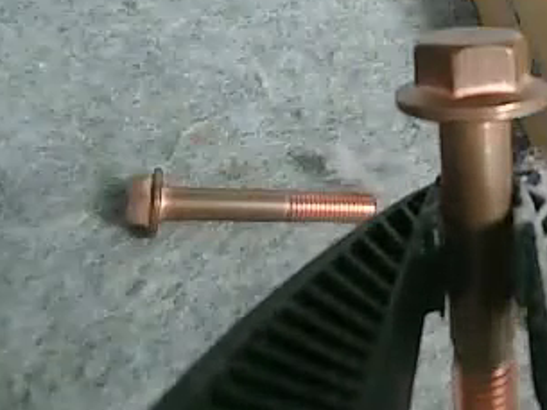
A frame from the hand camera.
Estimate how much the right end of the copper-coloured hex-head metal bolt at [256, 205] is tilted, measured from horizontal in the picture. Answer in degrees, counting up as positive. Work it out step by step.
Ends: right [375, 209]; left [126, 201]
Result: -2
